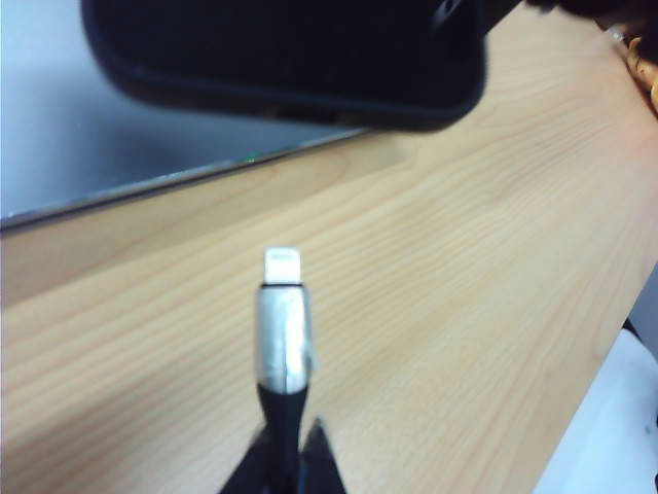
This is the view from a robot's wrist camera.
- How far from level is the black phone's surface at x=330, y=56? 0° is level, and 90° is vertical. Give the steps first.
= Normal (right, down, forward): [0.33, -0.14, -0.93]
Up: [0.57, -0.38, -0.73]
Result: 23°
